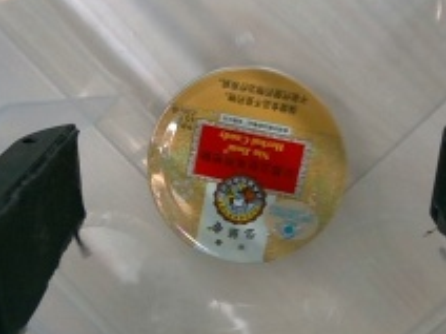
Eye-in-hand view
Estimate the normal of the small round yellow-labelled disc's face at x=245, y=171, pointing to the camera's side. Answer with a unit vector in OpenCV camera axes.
(-0.10, 0.18, -0.98)
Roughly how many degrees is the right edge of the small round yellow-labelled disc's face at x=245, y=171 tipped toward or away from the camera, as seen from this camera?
Toward the camera by 3 degrees.
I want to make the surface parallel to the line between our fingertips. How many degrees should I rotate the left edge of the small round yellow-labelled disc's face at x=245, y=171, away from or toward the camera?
Turn it toward the camera by 7 degrees.
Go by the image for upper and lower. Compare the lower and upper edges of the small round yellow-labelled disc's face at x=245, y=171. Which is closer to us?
The upper edge.
